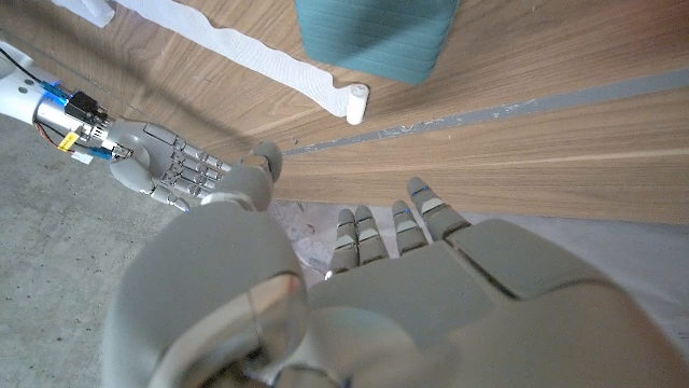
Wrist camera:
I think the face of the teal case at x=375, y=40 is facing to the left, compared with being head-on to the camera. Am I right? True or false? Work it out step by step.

Normal (right, down, forward): [-0.34, 0.88, -0.34]
Result: True

